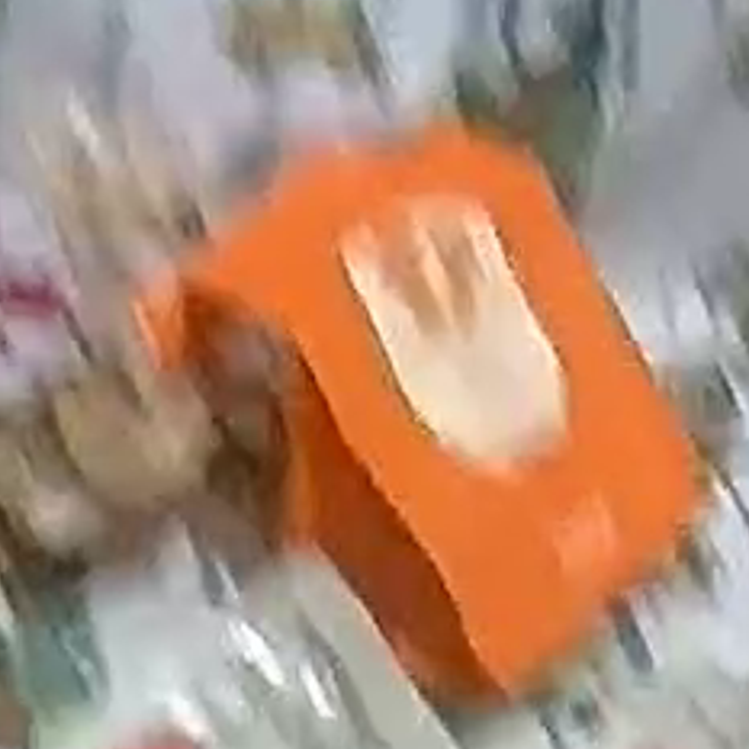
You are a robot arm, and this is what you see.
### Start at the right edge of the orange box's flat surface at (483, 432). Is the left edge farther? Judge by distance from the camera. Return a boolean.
false

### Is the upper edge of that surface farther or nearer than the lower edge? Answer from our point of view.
farther

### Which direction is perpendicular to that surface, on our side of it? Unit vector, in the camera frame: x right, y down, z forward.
x=0.62, y=-0.36, z=-0.70

